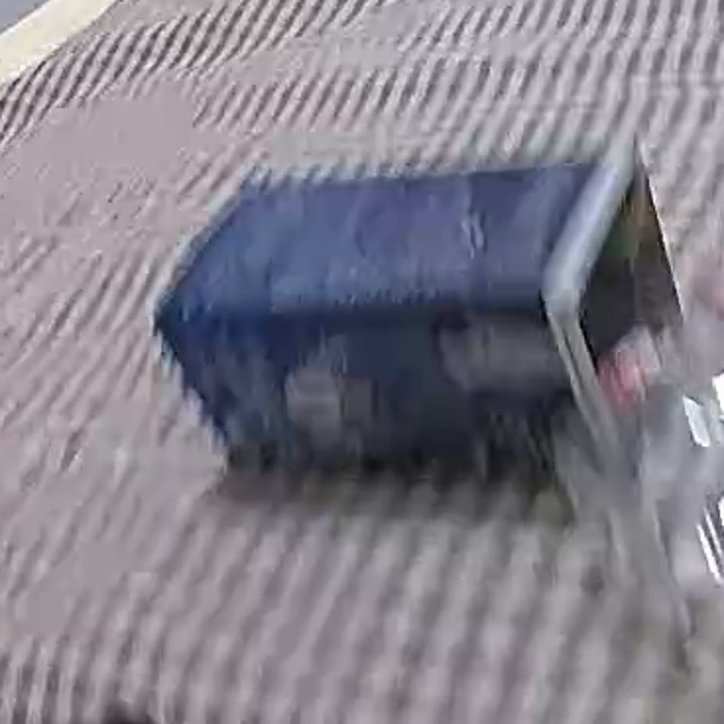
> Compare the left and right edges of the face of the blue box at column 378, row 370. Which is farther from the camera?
The left edge
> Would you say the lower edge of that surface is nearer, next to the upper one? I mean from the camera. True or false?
False
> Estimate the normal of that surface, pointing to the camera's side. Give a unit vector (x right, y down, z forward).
[-0.42, 0.61, -0.67]
